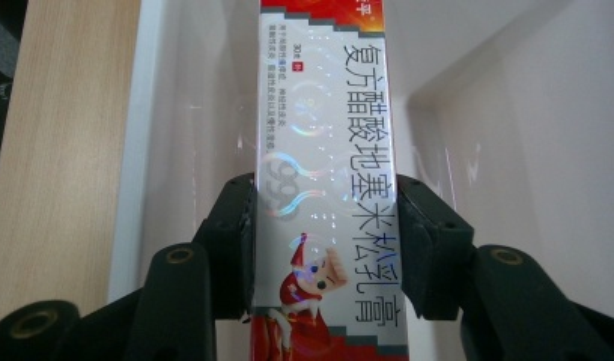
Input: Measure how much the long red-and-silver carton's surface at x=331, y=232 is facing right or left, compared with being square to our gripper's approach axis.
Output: left by 2°
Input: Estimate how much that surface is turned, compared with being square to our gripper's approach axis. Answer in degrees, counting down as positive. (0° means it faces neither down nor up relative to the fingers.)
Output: -33
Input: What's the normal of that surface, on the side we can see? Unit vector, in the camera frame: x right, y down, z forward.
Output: (0.02, -0.26, -0.97)
